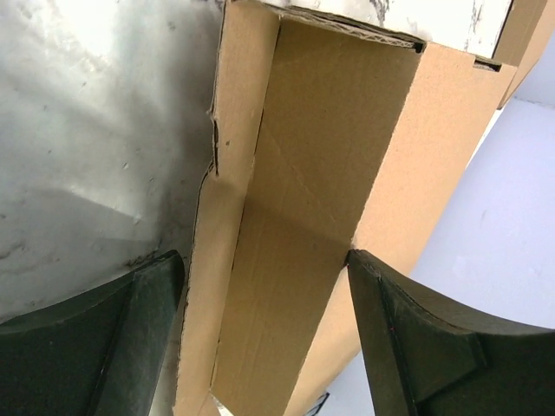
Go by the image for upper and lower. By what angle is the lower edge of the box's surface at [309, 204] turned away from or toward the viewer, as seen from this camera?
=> 19 degrees away from the viewer
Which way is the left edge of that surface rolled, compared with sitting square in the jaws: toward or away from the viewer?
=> away from the viewer
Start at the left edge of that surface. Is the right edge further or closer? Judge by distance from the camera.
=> closer
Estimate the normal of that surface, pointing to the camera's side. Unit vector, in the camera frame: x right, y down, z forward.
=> (-0.54, 0.30, -0.79)
